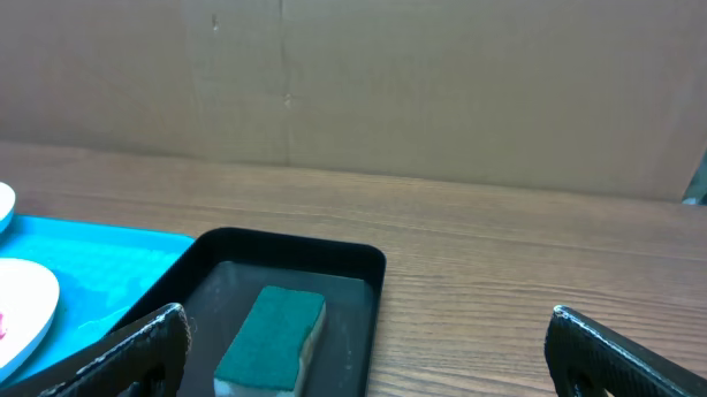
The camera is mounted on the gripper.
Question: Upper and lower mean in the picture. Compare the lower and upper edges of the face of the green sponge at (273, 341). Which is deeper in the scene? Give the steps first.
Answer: Normal (right, down, forward): (0.03, -0.89, -0.46)
Result: upper

